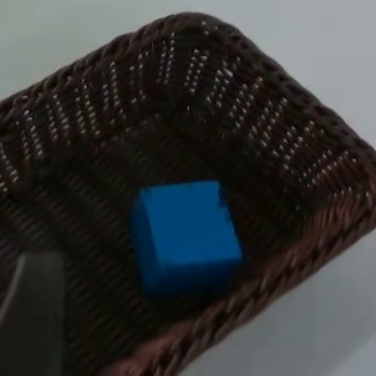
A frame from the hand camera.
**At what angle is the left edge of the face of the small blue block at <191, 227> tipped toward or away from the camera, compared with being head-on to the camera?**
14 deg toward.

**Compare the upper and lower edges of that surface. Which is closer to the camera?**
Lower.

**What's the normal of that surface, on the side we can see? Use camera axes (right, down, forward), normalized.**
x=0.21, y=-0.47, z=-0.86

